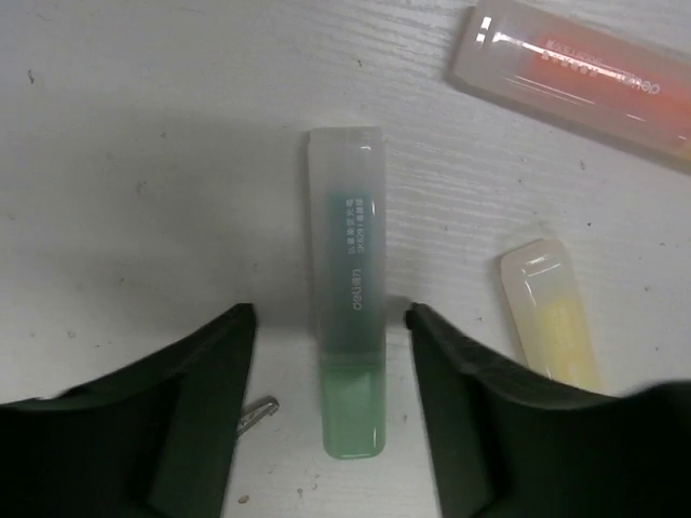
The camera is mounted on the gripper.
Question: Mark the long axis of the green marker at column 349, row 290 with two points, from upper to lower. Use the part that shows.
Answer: column 342, row 128 and column 356, row 458

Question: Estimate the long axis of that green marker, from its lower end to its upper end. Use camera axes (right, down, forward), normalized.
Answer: x=-0.04, y=-0.98, z=-0.20

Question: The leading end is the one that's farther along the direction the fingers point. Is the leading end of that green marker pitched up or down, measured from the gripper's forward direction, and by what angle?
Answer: up by 52°

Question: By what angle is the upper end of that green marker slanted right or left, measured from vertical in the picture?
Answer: left by 2°

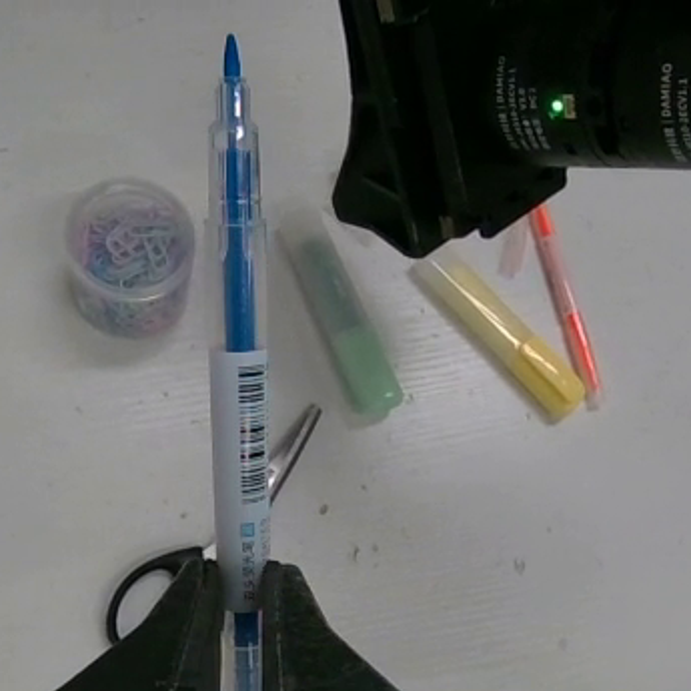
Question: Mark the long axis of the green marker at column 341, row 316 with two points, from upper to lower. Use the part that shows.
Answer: column 293, row 212 and column 386, row 416

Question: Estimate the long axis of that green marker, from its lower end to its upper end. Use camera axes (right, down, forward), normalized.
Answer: x=-0.40, y=-0.86, z=0.32

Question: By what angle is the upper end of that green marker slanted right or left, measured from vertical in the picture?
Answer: left by 24°

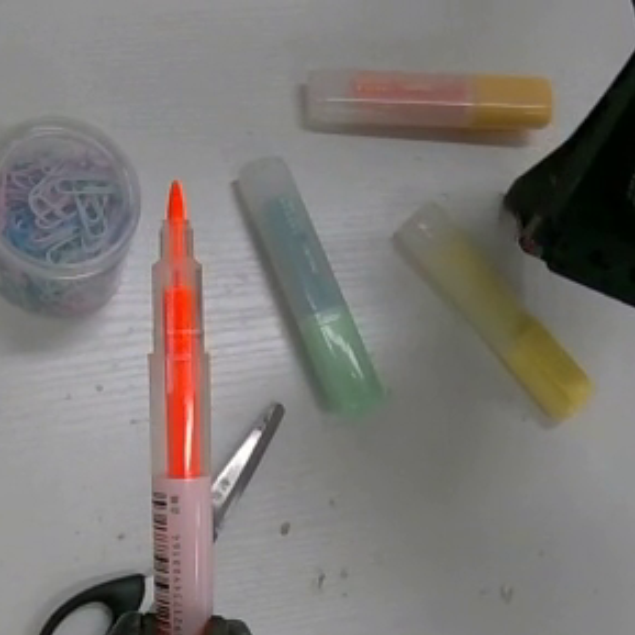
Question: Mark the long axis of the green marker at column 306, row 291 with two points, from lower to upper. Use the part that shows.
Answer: column 358, row 413 and column 252, row 162

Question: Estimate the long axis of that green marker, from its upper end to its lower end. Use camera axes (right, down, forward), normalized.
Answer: x=0.39, y=0.89, z=-0.22

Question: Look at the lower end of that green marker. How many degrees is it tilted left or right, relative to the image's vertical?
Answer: right by 23°

